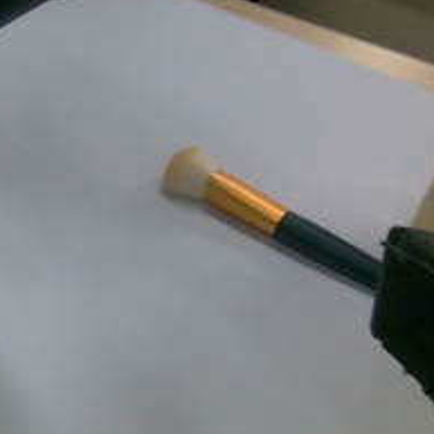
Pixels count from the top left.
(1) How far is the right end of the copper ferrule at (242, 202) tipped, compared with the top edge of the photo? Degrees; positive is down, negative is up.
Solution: 29
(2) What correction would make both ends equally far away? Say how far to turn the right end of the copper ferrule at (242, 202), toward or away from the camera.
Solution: Turn it away from the camera by 16°.
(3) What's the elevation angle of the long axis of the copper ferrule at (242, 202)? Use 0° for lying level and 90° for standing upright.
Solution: 3°.
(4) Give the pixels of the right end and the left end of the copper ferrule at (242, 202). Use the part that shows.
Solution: (278, 222) and (207, 182)
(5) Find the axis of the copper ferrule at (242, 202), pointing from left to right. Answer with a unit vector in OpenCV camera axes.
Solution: [0.81, 0.50, -0.30]
